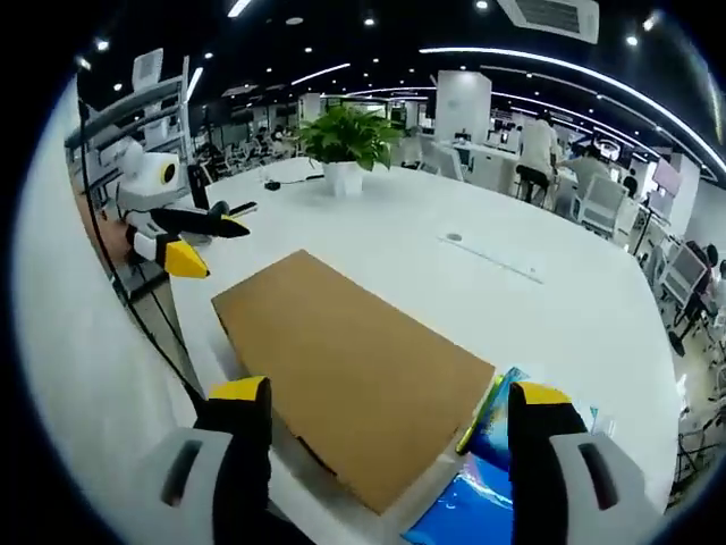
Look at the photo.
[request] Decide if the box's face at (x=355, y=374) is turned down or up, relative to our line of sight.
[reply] Up
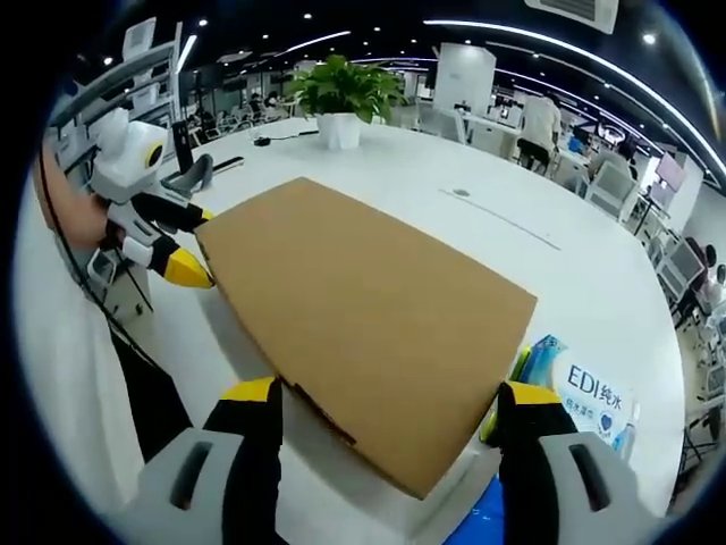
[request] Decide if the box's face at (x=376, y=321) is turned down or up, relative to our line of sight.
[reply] Up
